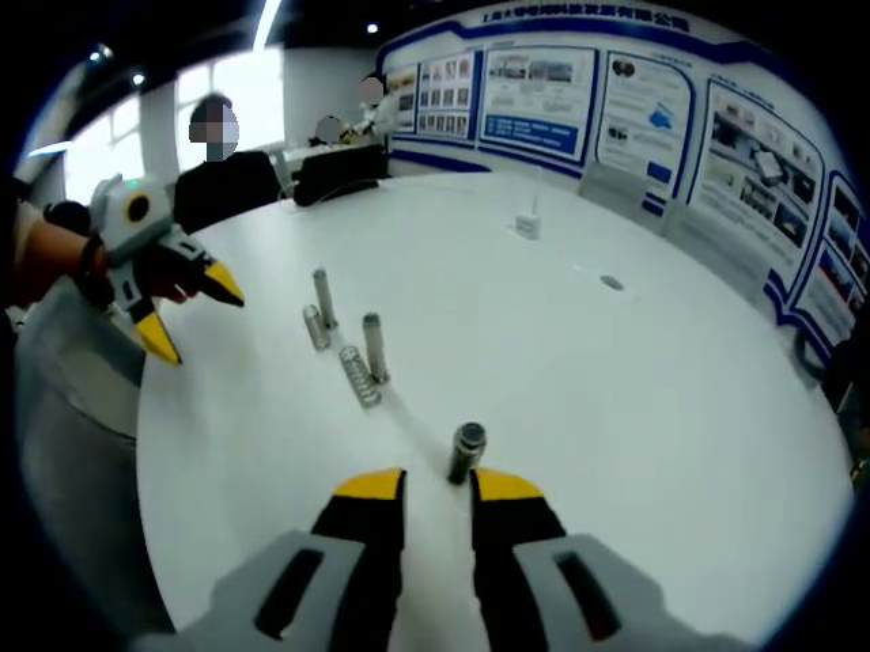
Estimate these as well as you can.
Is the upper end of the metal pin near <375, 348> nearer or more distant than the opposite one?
Nearer
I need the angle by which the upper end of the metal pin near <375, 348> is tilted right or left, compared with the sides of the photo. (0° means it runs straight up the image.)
Left by 9 degrees
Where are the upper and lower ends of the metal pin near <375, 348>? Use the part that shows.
<369, 312> and <381, 383>
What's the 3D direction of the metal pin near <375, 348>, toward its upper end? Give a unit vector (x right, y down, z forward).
(0.03, -0.76, -0.65)
